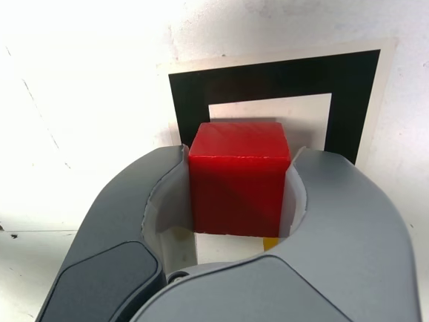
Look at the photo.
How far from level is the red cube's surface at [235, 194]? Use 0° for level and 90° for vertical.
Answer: 11°
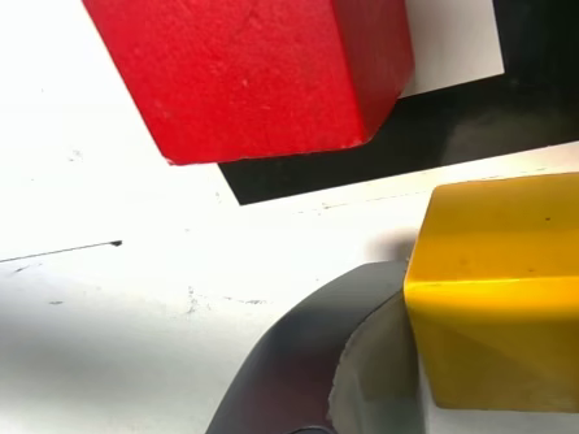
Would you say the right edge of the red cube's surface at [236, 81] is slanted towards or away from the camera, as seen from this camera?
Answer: towards
